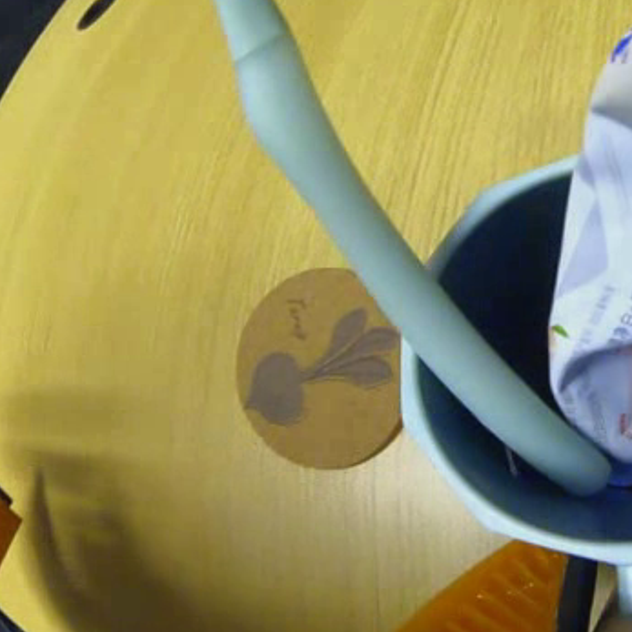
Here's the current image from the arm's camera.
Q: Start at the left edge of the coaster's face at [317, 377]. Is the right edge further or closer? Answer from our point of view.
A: Closer
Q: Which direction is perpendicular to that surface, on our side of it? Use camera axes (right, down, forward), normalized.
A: [-0.59, -0.16, -0.79]
